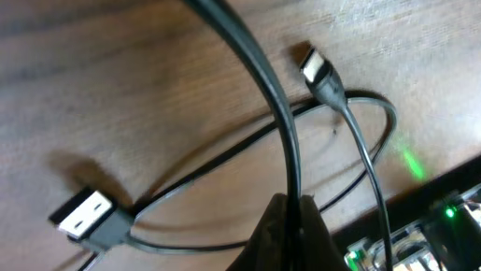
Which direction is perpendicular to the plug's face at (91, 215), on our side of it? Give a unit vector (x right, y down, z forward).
[0.45, 0.65, -0.61]
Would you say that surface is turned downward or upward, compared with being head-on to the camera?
down
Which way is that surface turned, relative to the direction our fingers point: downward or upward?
down
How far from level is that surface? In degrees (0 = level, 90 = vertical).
11°
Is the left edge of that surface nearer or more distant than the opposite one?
nearer
